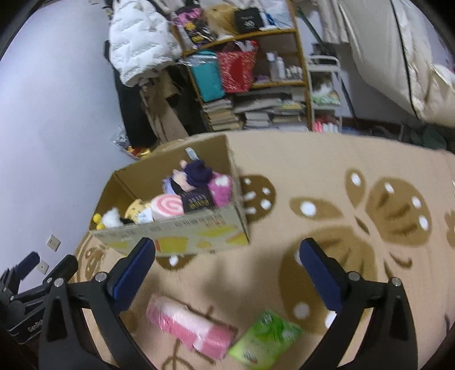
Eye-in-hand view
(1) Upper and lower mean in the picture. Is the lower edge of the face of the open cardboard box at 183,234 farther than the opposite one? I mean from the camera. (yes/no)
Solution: Yes
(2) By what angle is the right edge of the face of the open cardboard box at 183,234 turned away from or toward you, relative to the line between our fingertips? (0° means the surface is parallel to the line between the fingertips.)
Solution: 5 deg away from me
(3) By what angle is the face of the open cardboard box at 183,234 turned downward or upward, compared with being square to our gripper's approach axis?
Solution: 33 deg downward
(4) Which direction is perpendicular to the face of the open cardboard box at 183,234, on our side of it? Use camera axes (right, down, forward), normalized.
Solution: x=0.09, y=0.73, z=-0.68
